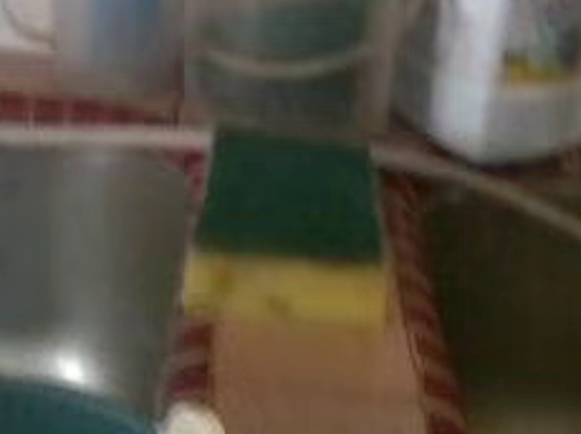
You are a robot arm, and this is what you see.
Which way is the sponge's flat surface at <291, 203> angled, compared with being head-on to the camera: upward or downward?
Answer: up
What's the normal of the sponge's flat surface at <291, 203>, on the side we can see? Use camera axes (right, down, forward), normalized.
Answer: [0.08, -0.85, -0.53]
